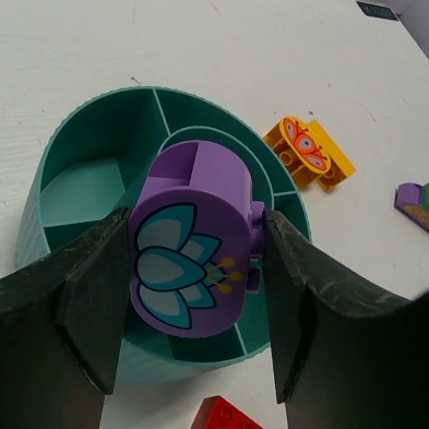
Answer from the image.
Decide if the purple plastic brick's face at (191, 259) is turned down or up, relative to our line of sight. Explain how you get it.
Normal (right, down, forward): [-0.10, 0.55, -0.83]
Result: down

